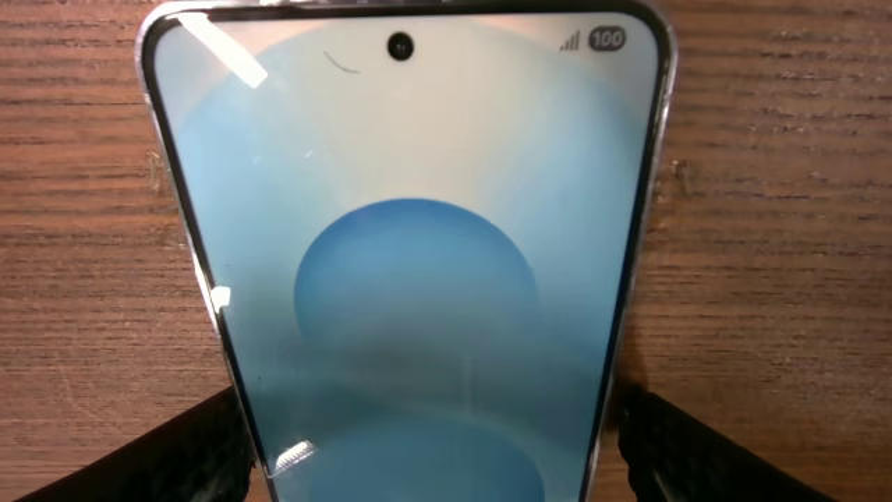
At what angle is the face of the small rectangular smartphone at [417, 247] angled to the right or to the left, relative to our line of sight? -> 4° to the left
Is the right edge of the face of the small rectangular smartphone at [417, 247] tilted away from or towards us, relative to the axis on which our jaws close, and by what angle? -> 0°
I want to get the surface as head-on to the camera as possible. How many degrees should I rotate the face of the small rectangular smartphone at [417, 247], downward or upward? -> turn it 25° upward
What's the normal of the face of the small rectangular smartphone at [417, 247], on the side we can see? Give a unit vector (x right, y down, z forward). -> [0.00, 0.43, -0.90]
